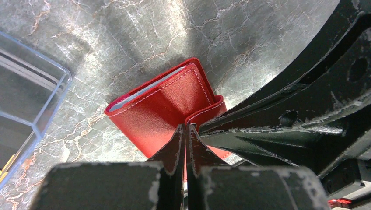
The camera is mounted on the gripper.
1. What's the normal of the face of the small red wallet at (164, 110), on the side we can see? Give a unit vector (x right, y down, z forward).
(0.28, 0.46, -0.85)
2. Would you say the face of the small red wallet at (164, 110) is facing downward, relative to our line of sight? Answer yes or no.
yes
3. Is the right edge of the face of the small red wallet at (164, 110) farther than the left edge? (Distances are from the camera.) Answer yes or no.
yes
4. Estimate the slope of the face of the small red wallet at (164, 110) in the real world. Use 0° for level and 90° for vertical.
3°
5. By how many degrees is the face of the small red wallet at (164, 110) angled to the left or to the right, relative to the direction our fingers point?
to the right by 18°
